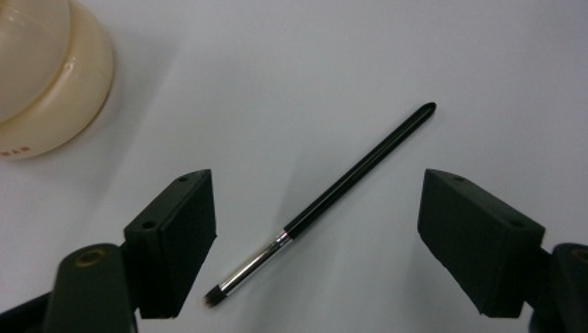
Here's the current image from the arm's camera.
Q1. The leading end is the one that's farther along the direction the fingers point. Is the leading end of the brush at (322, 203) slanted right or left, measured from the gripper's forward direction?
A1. Right

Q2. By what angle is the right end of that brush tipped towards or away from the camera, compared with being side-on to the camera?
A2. 8 deg away

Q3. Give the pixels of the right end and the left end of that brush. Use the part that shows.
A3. (435, 104) and (207, 304)

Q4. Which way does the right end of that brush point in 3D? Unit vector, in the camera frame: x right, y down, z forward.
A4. [0.76, -0.64, 0.12]

